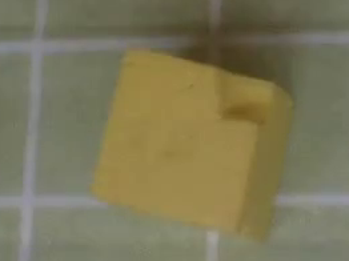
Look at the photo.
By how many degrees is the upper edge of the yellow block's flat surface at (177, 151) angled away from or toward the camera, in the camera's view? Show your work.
Normal (right, down, forward): x=-0.24, y=-0.08, z=-0.97
Result: 4 deg away
